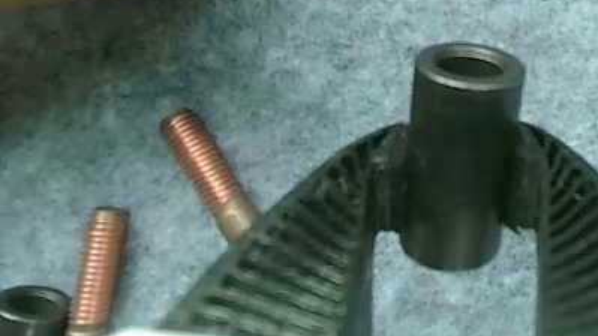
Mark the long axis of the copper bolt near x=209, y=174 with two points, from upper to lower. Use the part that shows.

x=172, y=114 and x=247, y=232

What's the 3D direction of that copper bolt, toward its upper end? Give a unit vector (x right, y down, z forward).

(-0.55, -0.83, 0.11)

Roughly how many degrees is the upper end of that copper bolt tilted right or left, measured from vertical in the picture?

33 degrees left

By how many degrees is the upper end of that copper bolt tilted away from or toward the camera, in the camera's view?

10 degrees away

